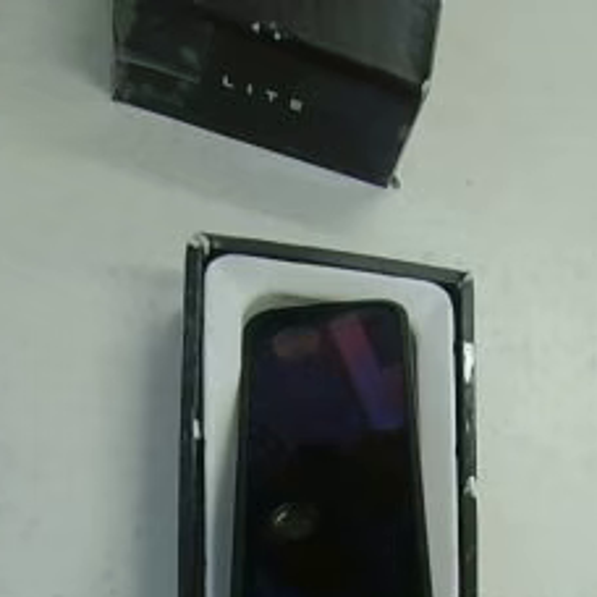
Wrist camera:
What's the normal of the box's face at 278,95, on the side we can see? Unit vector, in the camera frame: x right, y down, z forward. [-0.19, 0.81, -0.55]
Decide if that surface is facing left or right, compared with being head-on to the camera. left
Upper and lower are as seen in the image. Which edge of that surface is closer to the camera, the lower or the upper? the upper edge
